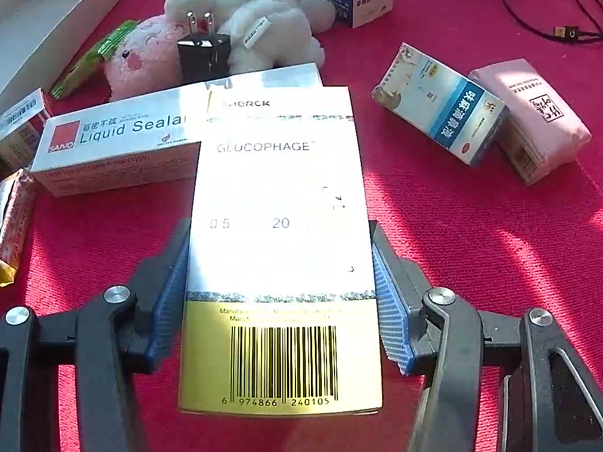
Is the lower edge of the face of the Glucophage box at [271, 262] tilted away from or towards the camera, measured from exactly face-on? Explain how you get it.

Normal (right, down, forward): (0.03, -0.39, -0.92)
Result: towards the camera

